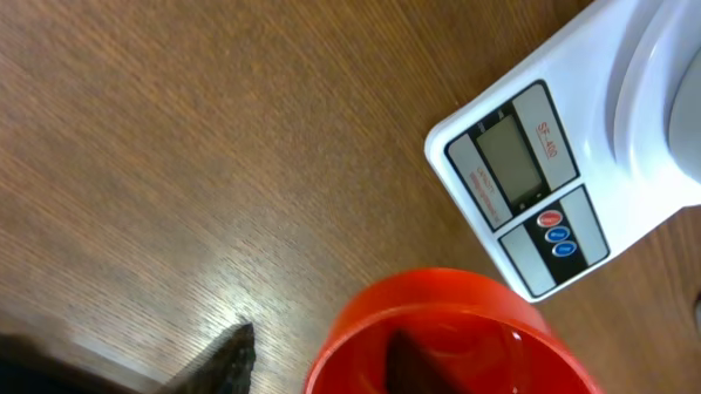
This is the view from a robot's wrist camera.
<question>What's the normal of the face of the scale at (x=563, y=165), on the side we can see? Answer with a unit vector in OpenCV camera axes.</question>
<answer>x=0.22, y=0.45, z=-0.86</answer>
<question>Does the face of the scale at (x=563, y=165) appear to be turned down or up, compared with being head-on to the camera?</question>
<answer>Down.</answer>
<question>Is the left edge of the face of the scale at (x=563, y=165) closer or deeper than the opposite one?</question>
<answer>Closer.</answer>
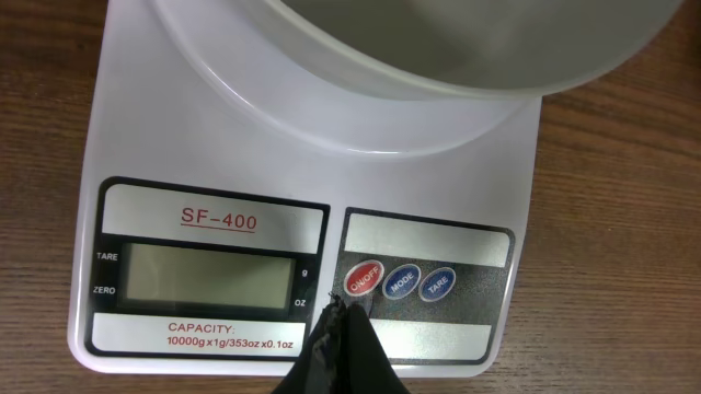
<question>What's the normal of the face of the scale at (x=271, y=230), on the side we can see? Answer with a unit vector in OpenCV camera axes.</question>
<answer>x=0.23, y=0.10, z=-0.97</answer>
